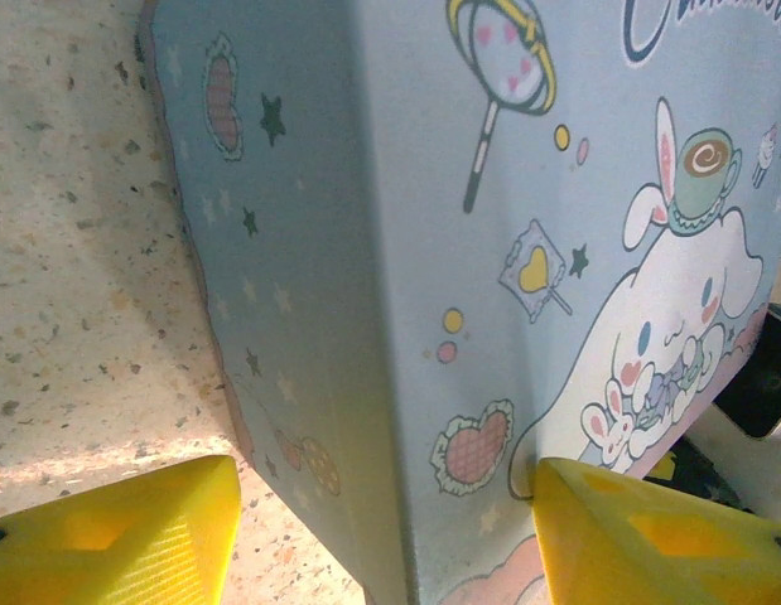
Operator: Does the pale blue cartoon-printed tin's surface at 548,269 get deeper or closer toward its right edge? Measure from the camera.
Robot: deeper
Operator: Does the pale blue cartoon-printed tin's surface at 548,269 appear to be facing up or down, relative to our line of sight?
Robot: down
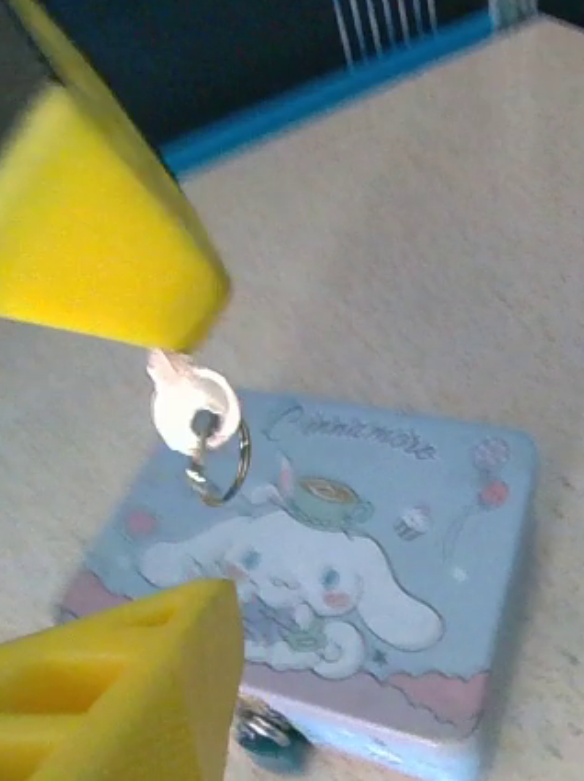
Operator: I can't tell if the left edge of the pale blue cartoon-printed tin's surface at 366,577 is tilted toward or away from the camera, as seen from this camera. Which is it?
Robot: away
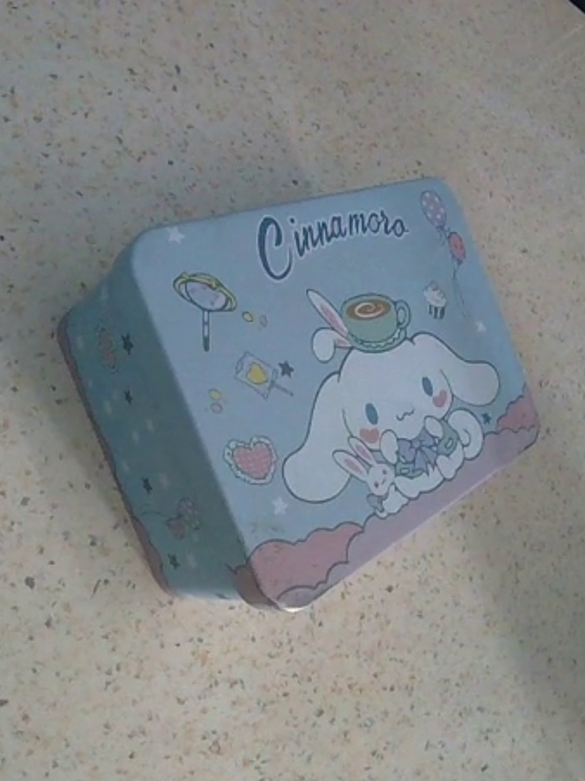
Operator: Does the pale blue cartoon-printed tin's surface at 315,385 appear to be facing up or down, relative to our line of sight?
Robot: up
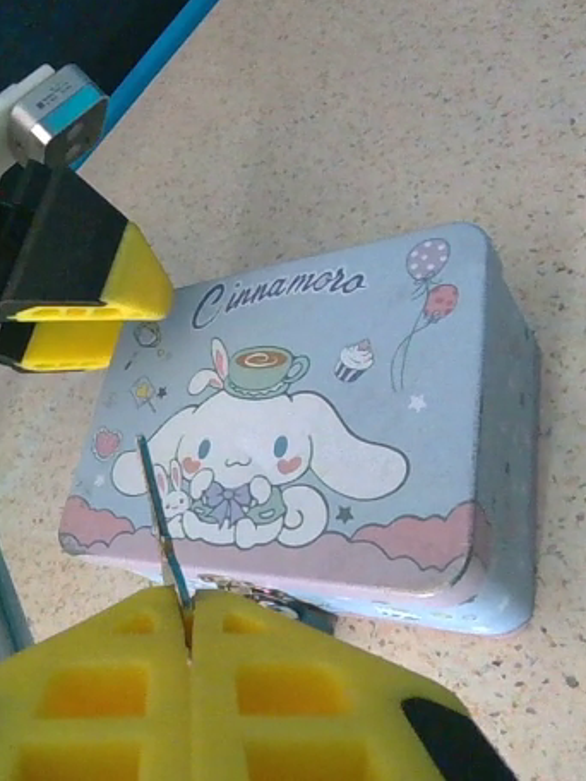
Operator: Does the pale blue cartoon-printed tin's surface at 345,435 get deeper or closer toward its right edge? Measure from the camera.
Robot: closer
